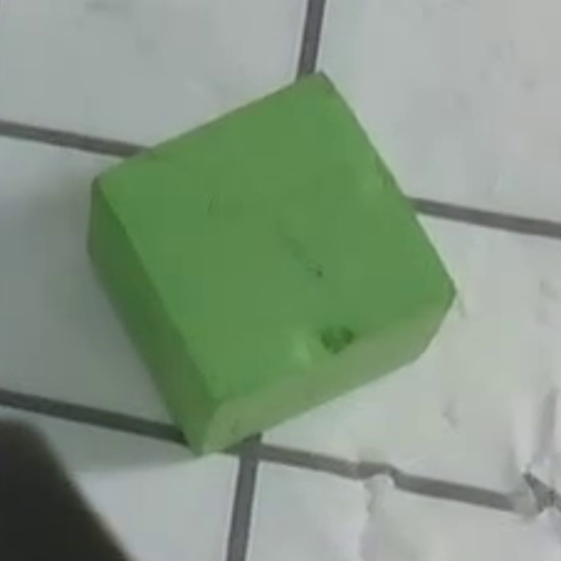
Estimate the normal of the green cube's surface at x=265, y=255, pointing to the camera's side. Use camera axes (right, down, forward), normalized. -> x=0.10, y=-0.27, z=-0.96
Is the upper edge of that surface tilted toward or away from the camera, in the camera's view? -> Away from the camera.
